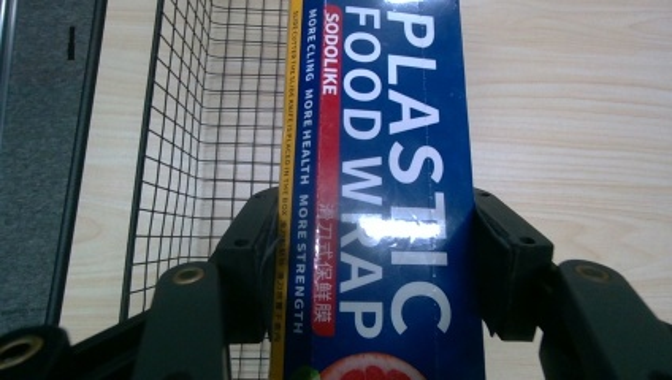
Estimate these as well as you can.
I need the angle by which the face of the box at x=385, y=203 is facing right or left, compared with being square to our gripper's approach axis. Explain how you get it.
Normal (right, down, forward): x=0.11, y=-0.25, z=-0.96
Fingers: x=0.00, y=-0.32, z=0.95
Result: 7 degrees right
